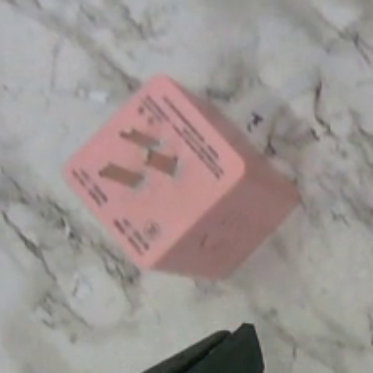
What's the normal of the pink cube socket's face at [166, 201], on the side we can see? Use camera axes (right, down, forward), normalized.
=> [-0.49, -0.21, -0.85]
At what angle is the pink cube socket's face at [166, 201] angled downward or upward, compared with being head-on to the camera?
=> up by 13°
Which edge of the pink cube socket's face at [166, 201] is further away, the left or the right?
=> left
